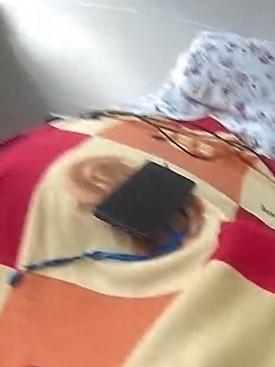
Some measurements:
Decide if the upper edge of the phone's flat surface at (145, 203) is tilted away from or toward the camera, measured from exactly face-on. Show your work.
Normal (right, down, forward): [0.24, -0.82, -0.52]
Result: Away from the camera
